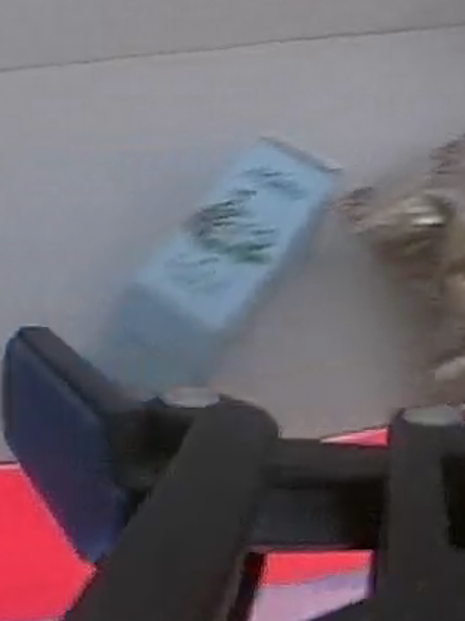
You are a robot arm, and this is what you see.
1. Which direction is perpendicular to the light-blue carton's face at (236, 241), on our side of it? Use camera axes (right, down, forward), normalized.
x=0.17, y=-0.54, z=-0.82
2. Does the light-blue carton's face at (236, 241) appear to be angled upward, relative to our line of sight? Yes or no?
Yes.
